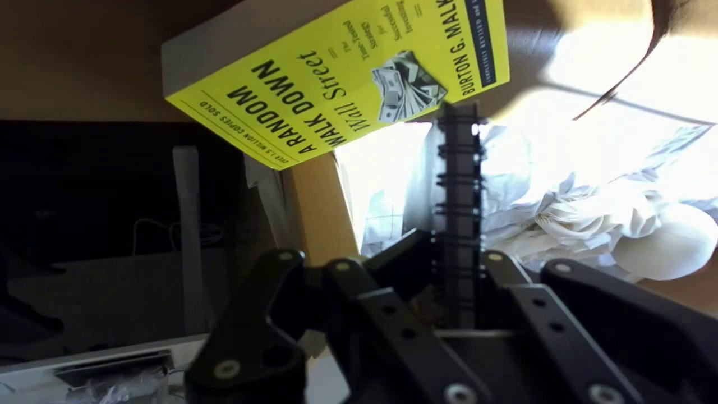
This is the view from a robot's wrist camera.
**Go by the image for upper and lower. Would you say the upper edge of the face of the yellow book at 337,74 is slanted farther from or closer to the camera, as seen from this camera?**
Closer

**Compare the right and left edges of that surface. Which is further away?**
Right

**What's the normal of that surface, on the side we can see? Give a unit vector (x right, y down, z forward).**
[0.22, 0.88, -0.42]

